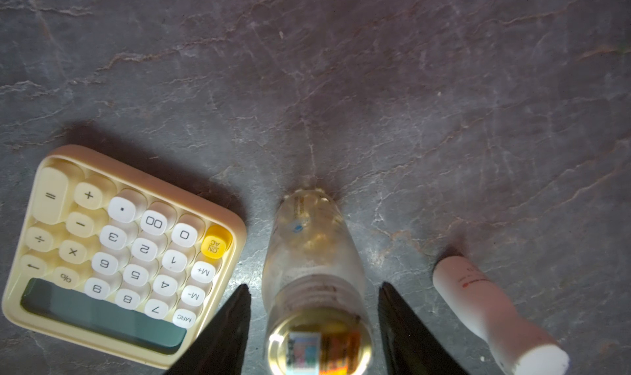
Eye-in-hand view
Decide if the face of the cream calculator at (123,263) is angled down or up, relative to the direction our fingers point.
up

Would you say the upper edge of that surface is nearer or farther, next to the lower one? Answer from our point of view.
nearer

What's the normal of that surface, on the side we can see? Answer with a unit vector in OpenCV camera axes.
[0.08, 0.33, -0.94]

